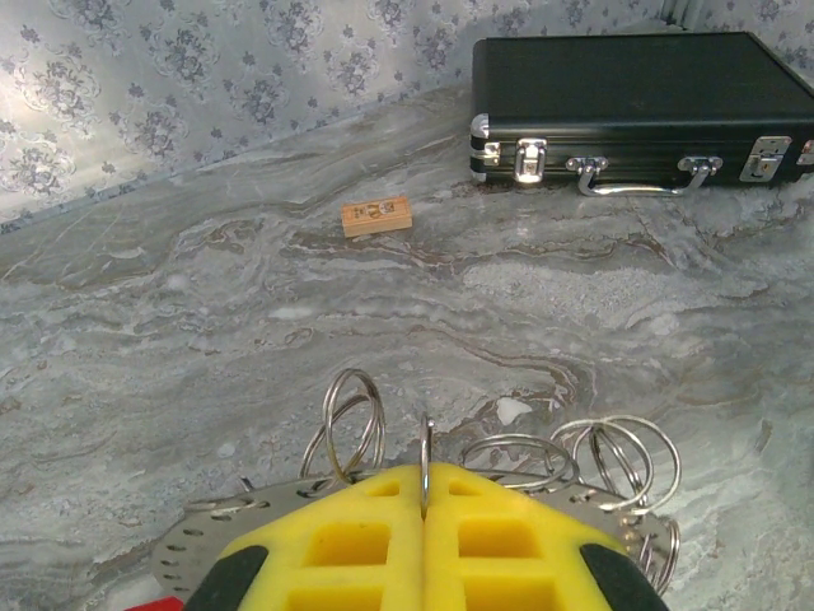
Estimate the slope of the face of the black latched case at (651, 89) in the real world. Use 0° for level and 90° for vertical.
0°
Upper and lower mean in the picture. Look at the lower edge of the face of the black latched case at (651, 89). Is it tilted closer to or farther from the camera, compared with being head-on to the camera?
Closer
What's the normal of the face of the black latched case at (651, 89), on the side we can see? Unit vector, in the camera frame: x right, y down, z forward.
[-0.07, -0.67, -0.74]
